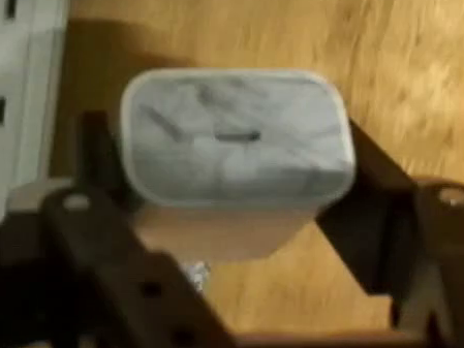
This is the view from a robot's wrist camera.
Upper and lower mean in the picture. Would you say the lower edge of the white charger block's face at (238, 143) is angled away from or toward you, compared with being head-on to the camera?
toward me
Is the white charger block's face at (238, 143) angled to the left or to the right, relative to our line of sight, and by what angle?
10° to the right
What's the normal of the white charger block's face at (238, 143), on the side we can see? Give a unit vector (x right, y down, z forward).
(0.16, -0.22, -0.96)
